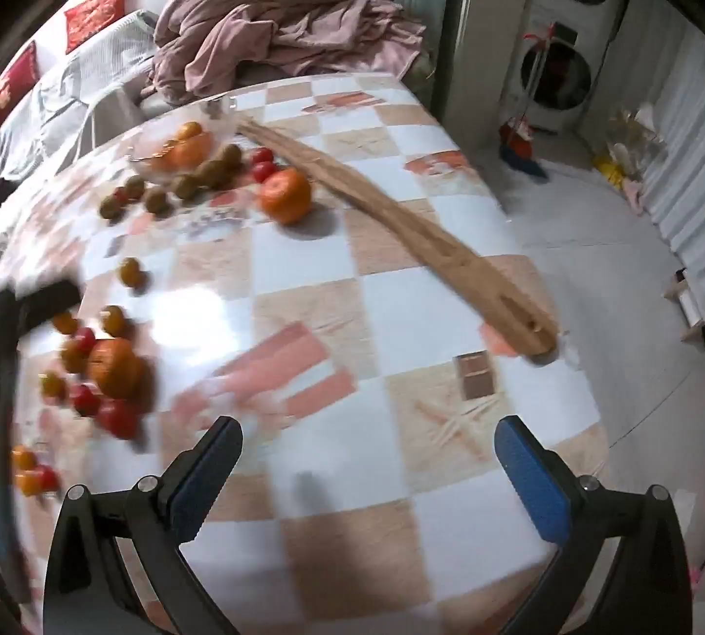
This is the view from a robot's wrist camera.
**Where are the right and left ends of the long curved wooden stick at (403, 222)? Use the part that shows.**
(550, 351) and (236, 120)

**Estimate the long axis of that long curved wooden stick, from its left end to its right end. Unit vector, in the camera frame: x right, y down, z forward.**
[0.65, 0.66, -0.37]

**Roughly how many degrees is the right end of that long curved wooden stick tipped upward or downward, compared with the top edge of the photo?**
36° downward.

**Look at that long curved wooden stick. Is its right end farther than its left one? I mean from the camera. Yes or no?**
No.

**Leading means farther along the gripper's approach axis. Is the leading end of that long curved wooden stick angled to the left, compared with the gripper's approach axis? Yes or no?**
Yes.

